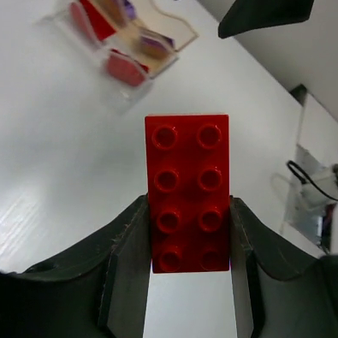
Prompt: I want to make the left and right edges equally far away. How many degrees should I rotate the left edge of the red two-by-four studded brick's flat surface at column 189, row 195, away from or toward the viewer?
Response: turn it 1° toward the viewer

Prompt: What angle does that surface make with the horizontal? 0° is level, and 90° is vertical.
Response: 49°

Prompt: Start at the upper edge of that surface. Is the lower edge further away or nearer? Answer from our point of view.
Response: further away

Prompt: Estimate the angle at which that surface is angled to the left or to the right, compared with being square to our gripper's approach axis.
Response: 2° right

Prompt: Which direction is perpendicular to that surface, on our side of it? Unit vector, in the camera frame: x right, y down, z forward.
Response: x=-0.08, y=0.14, z=-0.99

